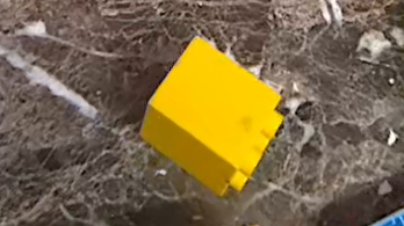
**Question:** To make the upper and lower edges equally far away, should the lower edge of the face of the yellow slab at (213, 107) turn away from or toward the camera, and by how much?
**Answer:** turn it 21° away from the camera

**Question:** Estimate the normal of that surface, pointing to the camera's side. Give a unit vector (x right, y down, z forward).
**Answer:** x=0.16, y=-0.35, z=-0.92

